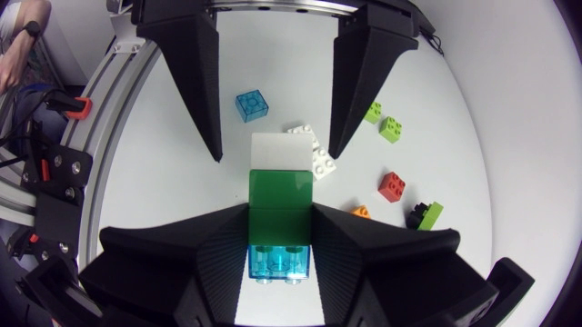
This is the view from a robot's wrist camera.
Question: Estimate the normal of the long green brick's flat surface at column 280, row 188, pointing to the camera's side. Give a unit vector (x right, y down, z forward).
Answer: [0.07, -0.13, -0.99]

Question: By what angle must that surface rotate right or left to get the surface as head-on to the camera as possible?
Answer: Turn it 1° left.

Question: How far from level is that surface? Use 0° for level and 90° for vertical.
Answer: 17°.

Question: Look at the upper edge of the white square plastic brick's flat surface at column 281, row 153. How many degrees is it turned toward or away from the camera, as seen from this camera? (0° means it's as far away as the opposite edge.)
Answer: 10° away.

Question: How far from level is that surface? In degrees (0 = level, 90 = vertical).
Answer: 18°.

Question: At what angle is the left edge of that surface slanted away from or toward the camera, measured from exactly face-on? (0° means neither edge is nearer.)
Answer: 1° toward.

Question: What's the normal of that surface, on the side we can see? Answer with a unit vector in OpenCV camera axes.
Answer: [0.07, -0.12, -0.99]

